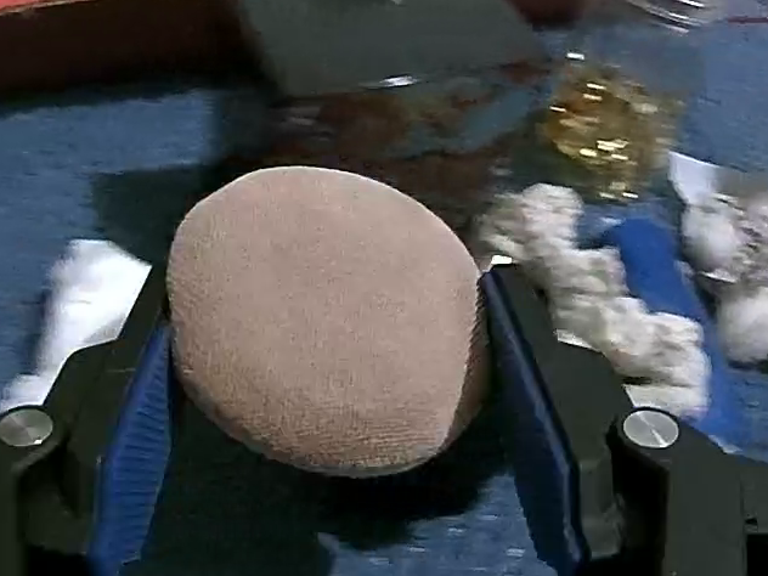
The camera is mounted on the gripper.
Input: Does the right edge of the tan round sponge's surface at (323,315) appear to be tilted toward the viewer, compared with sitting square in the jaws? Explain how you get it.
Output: Normal (right, down, forward): x=0.28, y=-0.56, z=-0.78
Line between the fingertips: x=1.00, y=-0.01, z=0.08
Result: No.
